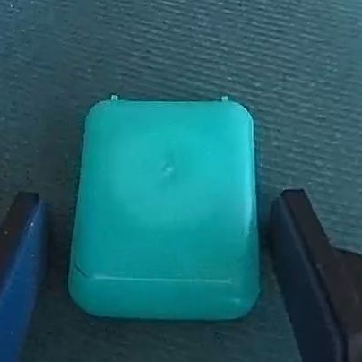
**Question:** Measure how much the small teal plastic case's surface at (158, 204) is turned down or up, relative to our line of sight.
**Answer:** Up by 18 deg.

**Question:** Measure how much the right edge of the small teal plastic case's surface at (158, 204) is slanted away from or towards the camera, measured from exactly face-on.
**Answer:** Towards by 2 deg.

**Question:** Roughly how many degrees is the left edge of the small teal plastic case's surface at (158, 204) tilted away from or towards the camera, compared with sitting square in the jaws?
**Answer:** Away by 3 deg.

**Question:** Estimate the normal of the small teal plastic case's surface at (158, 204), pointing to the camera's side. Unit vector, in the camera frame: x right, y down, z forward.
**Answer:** (0.00, -0.35, -0.93)

